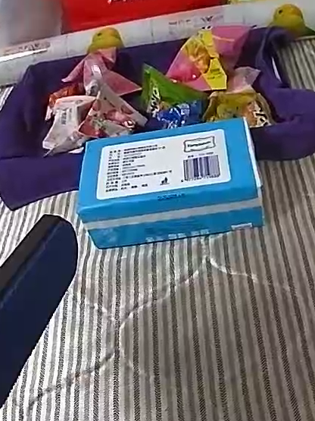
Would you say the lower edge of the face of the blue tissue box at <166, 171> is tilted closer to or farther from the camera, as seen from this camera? closer to the camera
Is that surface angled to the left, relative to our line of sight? yes
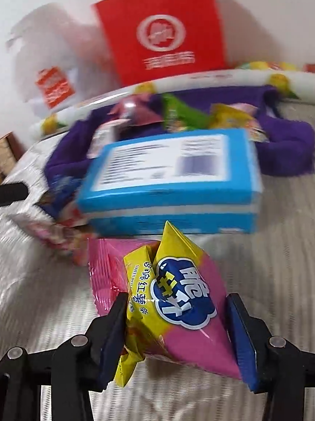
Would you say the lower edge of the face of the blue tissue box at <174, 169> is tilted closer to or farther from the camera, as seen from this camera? closer to the camera
